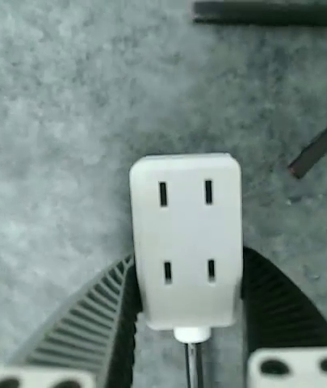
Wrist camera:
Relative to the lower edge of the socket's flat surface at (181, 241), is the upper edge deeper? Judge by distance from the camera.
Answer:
No.
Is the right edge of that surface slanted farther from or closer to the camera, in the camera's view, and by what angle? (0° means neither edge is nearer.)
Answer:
Closer by 3 degrees.
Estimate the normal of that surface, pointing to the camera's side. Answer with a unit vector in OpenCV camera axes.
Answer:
[-0.09, 0.28, -0.95]
